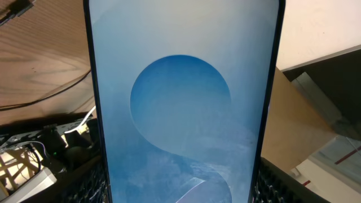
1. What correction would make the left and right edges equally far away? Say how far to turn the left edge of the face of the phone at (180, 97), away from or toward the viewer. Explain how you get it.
Normal (right, down, forward): [0.00, 0.25, -0.97]
Result: 0°.
